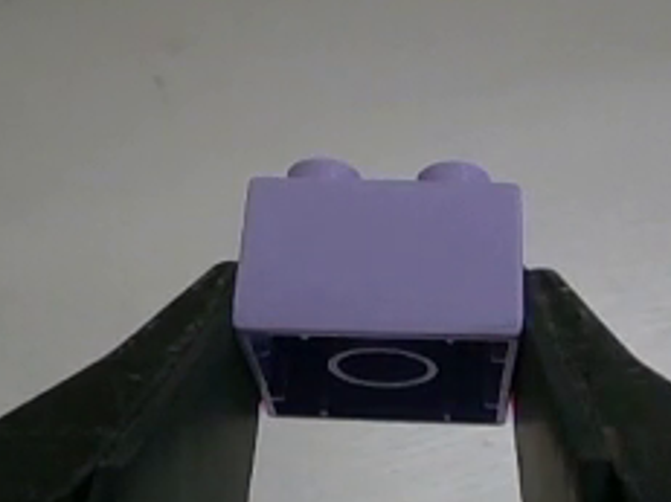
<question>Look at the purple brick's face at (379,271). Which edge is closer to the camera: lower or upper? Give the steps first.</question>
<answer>Normal (right, down, forward): [-0.09, -0.42, -0.90]
Result: lower</answer>
